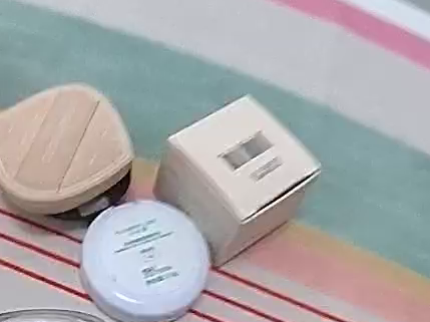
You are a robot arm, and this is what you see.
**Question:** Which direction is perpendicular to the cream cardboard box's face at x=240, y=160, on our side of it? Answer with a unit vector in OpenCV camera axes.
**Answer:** (0.22, -0.57, -0.79)

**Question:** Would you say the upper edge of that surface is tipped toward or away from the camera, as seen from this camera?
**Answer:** away from the camera

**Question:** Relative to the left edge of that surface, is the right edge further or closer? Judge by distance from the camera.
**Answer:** further

